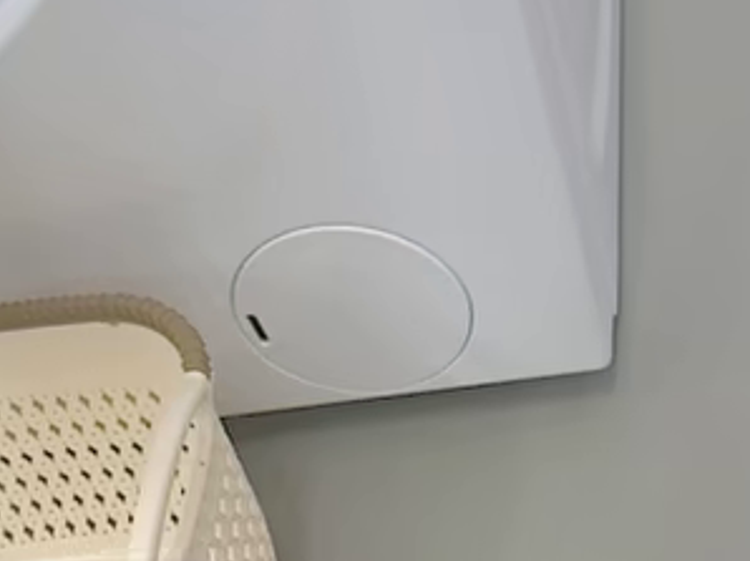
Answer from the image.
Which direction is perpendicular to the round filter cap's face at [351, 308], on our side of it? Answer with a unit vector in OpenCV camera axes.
[-0.12, 0.71, -0.70]
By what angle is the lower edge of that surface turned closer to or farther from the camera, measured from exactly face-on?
farther from the camera by 47°
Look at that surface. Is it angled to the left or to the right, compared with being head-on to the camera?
to the left
